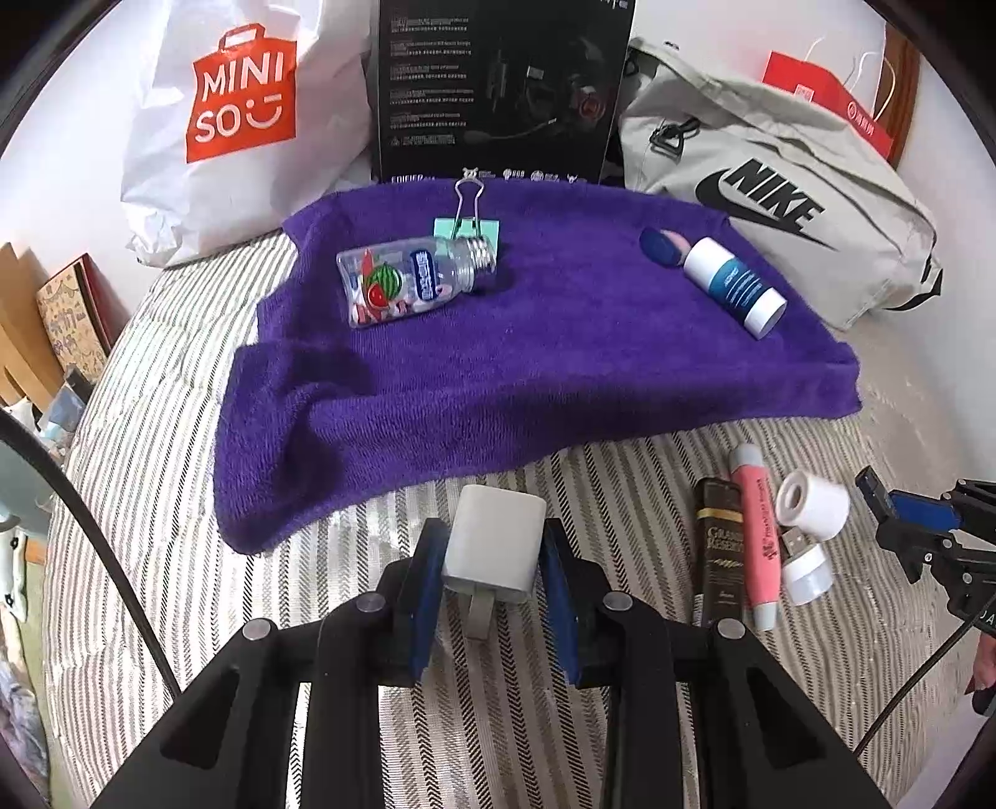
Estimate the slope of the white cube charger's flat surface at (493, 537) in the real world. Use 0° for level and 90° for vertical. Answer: 4°
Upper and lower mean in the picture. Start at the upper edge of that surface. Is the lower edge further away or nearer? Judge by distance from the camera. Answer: Nearer
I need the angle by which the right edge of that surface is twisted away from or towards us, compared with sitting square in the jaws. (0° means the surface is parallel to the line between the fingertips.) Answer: 3° away
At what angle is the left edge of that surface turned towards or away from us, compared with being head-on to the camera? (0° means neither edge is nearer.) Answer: 4° towards
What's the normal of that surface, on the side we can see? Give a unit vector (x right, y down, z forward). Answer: x=0.08, y=-0.54, z=-0.84
